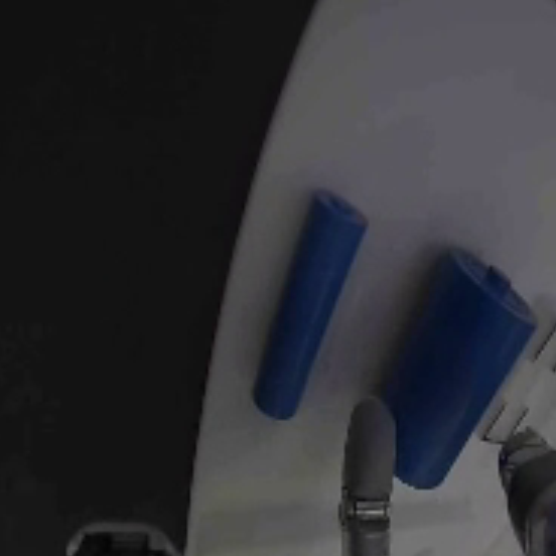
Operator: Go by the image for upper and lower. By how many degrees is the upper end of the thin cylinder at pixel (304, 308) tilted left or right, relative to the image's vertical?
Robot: 18 deg right.
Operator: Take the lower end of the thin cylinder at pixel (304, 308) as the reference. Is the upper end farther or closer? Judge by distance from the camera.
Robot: Closer.
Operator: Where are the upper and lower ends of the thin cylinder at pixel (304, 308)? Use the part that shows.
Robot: (343, 199) and (271, 417)
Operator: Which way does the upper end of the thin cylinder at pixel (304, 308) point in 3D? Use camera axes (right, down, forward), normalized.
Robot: (0.30, -0.86, -0.42)
